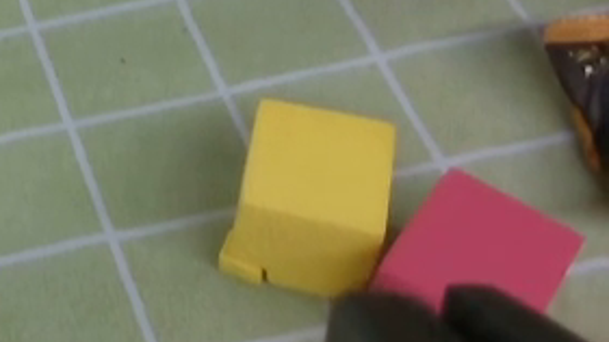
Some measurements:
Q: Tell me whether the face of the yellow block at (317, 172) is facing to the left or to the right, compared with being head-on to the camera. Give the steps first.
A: Normal (right, down, forward): [0.14, -0.52, -0.84]
Result: to the right
